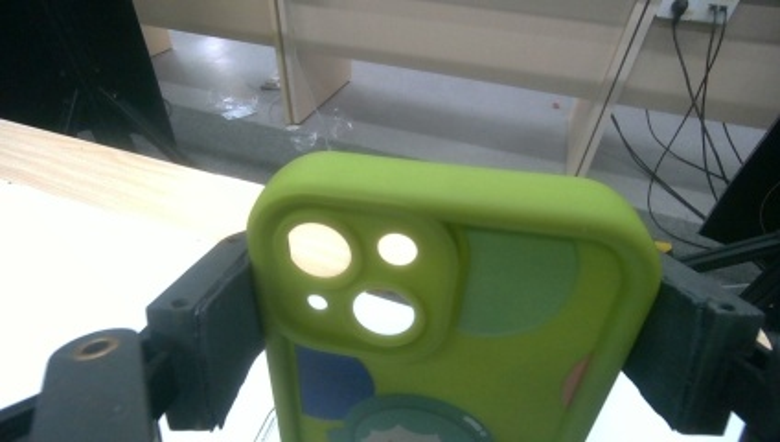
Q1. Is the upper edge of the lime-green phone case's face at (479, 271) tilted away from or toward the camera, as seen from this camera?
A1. toward the camera

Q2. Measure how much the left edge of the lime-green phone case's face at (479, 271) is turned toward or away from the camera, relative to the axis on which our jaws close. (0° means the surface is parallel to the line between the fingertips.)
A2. 8 deg away from the camera

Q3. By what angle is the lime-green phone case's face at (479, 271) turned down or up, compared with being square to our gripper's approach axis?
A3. 6 deg down

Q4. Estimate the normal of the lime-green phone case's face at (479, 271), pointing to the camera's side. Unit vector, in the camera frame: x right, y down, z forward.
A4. x=-0.14, y=0.40, z=-0.91

